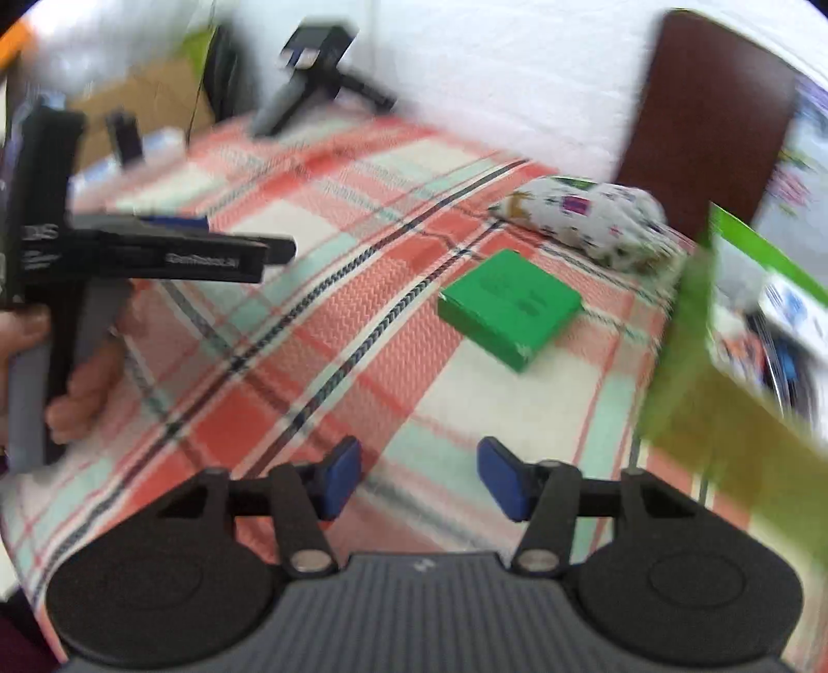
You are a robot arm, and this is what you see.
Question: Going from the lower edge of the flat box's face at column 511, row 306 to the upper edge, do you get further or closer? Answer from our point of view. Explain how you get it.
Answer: Normal (right, down, forward): [0.02, -0.65, -0.76]
Result: Further.

